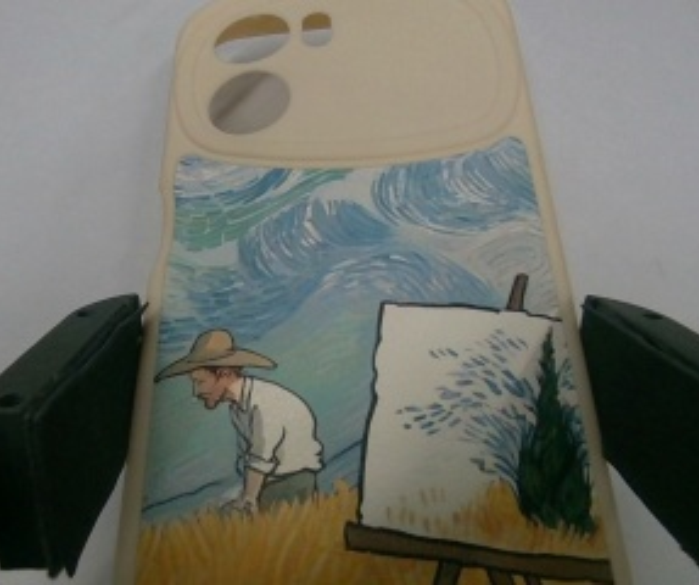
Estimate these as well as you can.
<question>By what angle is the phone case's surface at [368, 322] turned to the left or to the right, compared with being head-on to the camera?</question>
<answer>To the right by 3 degrees.</answer>
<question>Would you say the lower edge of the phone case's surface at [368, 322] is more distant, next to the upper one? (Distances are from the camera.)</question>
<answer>Nope.</answer>
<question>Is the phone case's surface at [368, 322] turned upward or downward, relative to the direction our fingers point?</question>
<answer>Upward.</answer>
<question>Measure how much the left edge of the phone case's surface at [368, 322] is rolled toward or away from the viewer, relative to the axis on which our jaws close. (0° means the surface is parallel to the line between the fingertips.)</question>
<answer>Away from the viewer by 4 degrees.</answer>
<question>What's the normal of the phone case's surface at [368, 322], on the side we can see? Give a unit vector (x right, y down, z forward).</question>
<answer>x=0.02, y=-0.40, z=-0.92</answer>
